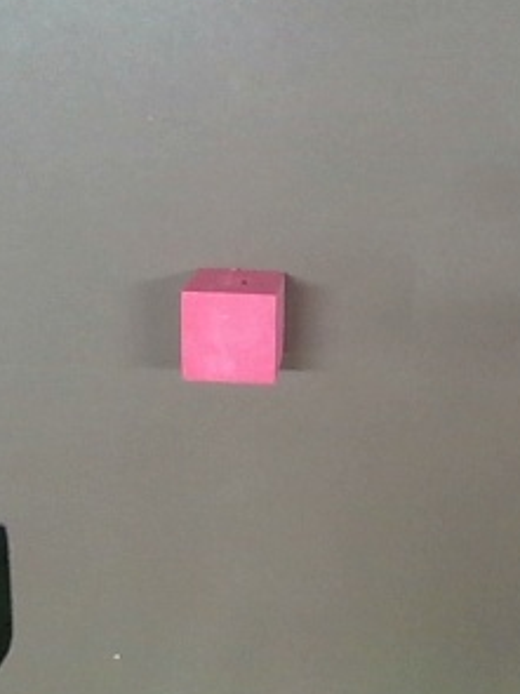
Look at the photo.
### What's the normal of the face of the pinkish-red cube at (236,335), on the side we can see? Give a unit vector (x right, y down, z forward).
(-0.11, 0.33, -0.94)

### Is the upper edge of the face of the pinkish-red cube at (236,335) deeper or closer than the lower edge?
closer

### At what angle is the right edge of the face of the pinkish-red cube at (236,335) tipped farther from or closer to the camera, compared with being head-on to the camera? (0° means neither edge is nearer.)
8 degrees closer to the camera

